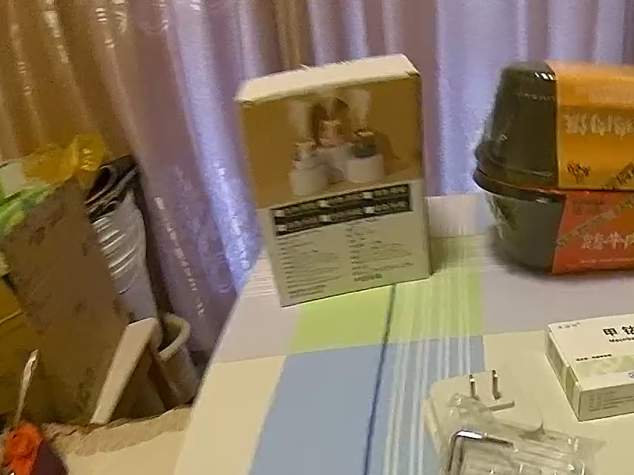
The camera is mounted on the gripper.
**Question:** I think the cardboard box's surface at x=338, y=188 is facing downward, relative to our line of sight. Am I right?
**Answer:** Yes

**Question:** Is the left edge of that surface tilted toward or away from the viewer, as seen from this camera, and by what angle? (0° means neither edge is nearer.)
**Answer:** Toward the viewer by 3 degrees

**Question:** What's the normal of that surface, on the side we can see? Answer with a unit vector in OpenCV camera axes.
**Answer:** [0.02, 0.39, -0.92]

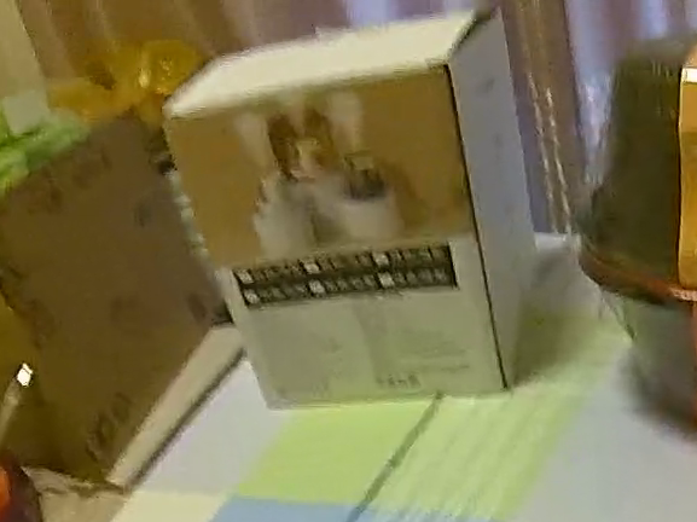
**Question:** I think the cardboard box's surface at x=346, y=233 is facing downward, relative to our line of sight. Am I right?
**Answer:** Yes

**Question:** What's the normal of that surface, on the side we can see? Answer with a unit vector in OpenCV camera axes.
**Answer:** [-0.27, 0.45, -0.85]

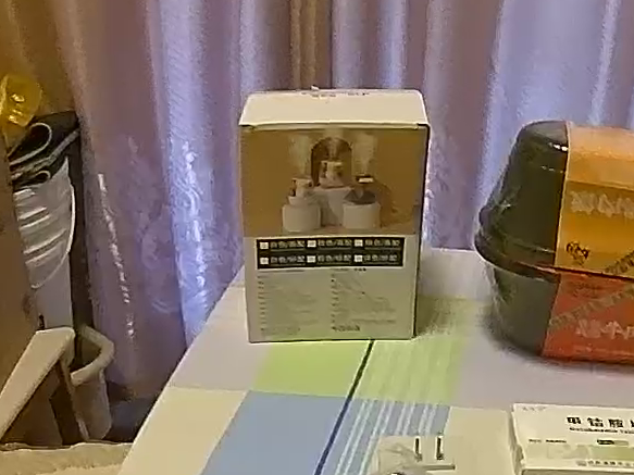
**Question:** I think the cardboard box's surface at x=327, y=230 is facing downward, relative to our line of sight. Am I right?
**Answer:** Yes

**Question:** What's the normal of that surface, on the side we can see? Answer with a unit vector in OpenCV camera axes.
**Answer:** [-0.02, 0.37, -0.93]

